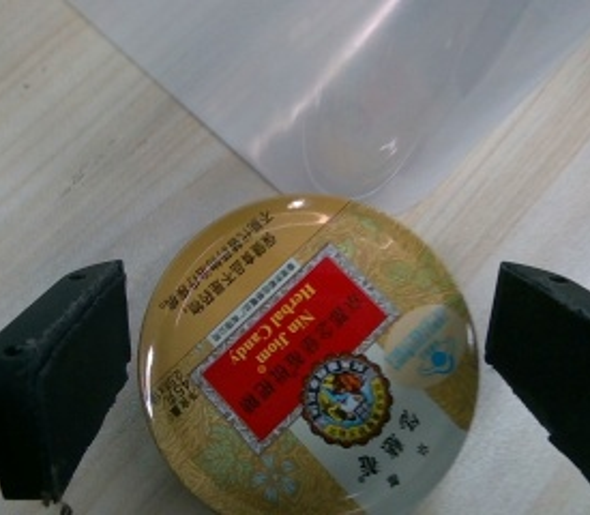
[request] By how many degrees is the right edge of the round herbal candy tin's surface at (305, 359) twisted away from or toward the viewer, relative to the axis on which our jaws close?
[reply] toward the viewer by 1°
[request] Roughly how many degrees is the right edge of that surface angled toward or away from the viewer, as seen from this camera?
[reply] away from the viewer by 3°
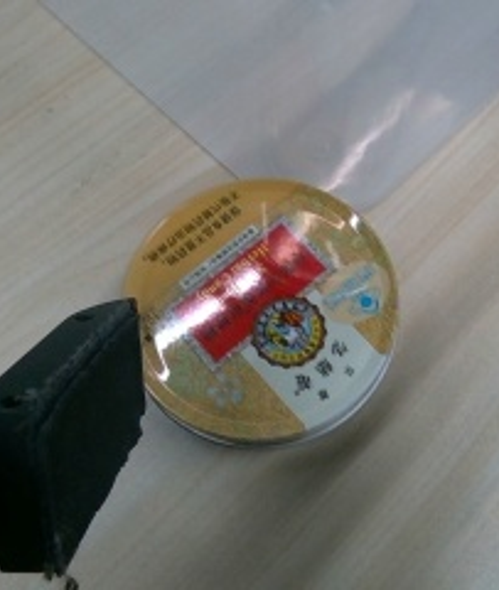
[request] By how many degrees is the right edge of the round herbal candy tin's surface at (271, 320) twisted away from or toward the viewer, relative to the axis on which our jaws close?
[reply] toward the viewer by 1°
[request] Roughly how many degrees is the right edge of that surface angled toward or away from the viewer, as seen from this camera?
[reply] toward the viewer by 4°
